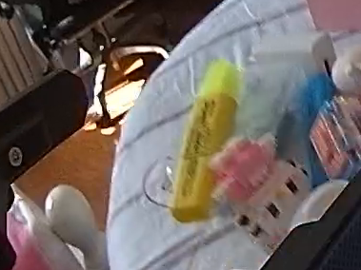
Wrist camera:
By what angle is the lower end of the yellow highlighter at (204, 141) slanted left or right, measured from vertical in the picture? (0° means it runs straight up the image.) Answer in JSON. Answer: {"direction": "left", "degrees": 15}
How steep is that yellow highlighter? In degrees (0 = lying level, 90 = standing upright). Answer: 3 degrees
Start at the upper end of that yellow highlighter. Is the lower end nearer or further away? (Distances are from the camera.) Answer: nearer
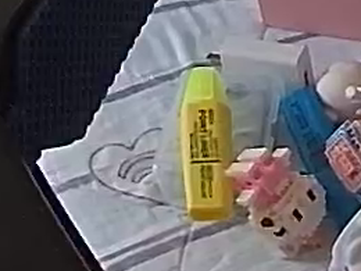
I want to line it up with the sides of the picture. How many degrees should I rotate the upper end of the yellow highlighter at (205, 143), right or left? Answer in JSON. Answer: {"turn": "right", "degrees": 2}
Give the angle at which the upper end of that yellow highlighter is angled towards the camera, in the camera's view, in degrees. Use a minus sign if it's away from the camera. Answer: -41
